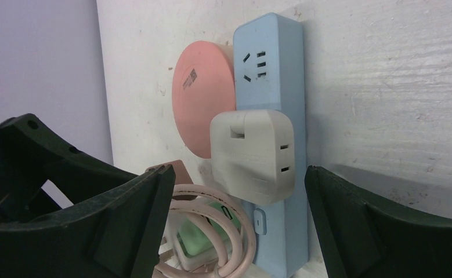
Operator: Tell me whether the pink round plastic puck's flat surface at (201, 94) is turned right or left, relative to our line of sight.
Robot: left
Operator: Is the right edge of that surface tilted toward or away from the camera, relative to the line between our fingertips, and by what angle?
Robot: 48 degrees toward
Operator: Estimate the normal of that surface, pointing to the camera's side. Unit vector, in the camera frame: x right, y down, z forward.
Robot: x=-0.78, y=0.14, z=-0.61
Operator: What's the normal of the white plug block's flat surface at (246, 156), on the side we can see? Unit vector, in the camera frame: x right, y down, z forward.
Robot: x=-0.81, y=0.08, z=-0.58
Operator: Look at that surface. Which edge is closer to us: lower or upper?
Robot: upper
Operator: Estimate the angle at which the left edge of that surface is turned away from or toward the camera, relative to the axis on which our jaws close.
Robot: 50 degrees away
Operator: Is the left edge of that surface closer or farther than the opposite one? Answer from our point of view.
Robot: farther
